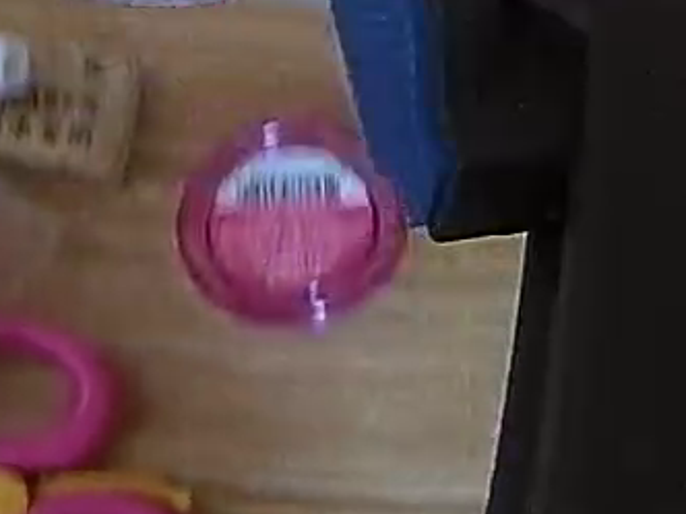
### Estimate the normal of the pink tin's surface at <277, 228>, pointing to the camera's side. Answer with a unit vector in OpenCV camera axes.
(0.05, -0.23, -0.97)

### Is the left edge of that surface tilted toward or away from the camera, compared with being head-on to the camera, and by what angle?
0°.

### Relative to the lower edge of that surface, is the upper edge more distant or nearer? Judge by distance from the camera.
More distant.

